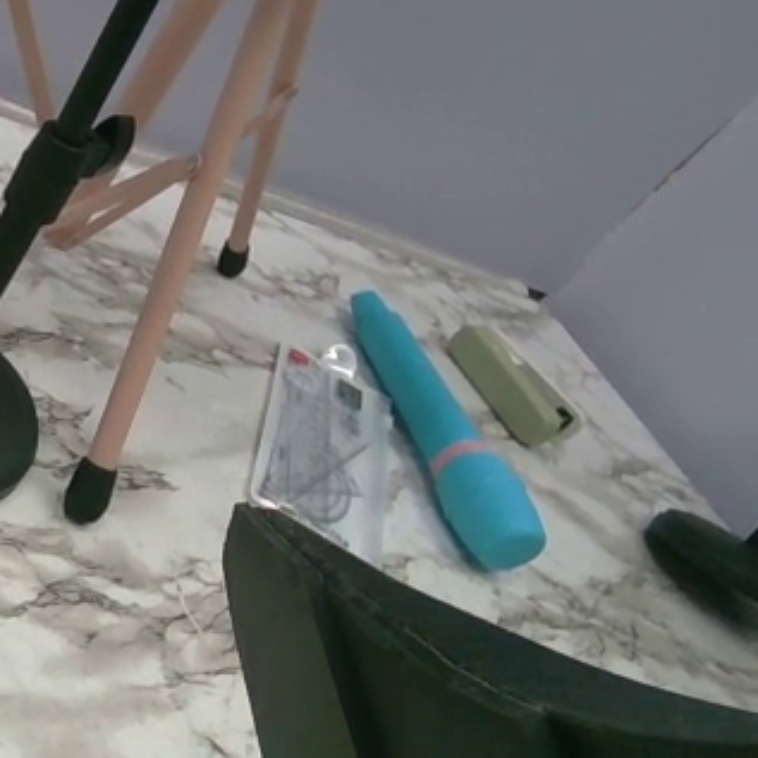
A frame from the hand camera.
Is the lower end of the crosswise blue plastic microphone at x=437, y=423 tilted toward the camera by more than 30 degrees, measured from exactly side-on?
Yes
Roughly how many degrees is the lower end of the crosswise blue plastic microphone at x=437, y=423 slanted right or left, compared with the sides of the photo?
31 degrees right
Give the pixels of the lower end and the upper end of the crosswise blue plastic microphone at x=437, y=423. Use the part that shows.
x=522, y=562 and x=358, y=293
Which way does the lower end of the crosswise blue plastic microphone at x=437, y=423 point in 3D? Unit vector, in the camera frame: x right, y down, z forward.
x=0.34, y=0.63, z=-0.70
